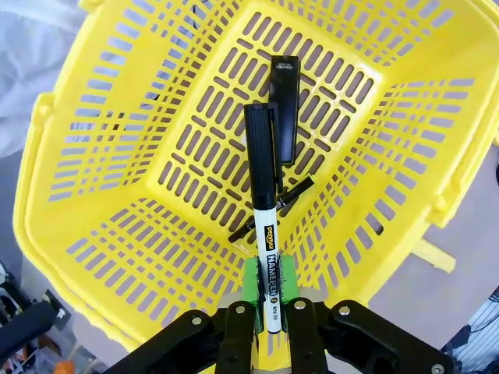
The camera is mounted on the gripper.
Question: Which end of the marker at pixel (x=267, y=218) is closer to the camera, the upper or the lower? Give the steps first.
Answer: Ends: lower (x=271, y=333); upper (x=261, y=103)
Axis, upper to lower (right, down, forward): (0.06, 0.96, 0.26)
Result: Upper.

